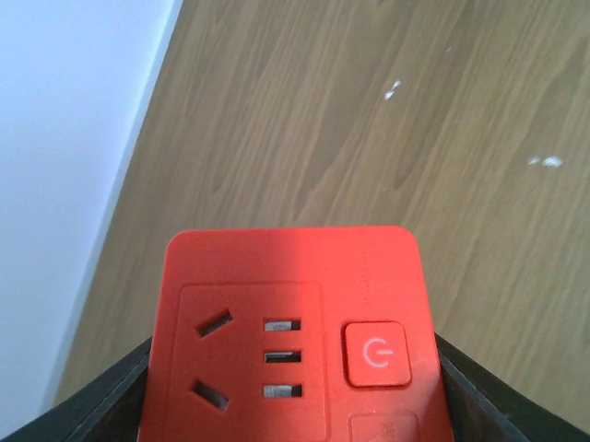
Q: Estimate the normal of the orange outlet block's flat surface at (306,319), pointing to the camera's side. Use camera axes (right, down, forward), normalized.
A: x=0.00, y=-0.40, z=-0.92
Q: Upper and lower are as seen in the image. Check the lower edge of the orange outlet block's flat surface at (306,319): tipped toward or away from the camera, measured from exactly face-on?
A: Toward the camera
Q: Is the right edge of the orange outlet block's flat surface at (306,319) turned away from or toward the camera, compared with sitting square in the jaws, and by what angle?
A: 0 degrees
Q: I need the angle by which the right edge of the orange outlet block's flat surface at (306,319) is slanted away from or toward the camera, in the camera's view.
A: Away from the camera by 2 degrees
